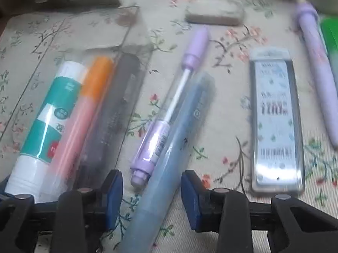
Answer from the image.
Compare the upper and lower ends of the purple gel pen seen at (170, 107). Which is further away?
upper
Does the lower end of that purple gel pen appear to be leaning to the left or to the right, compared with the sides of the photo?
left
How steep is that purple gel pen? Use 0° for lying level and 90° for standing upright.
4°
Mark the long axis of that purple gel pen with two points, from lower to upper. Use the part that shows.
(133, 187) and (206, 27)
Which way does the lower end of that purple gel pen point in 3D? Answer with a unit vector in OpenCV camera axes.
x=-0.37, y=0.83, z=-0.43
